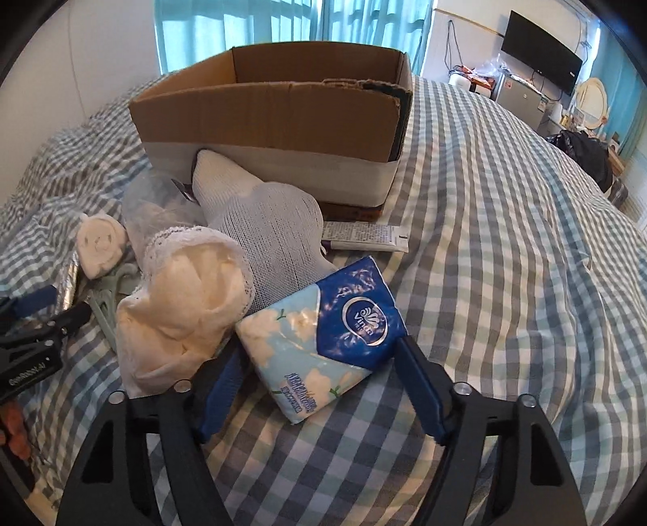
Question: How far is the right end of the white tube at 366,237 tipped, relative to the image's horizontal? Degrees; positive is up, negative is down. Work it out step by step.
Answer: Ends: right 409,241; left 322,234
Result: -5

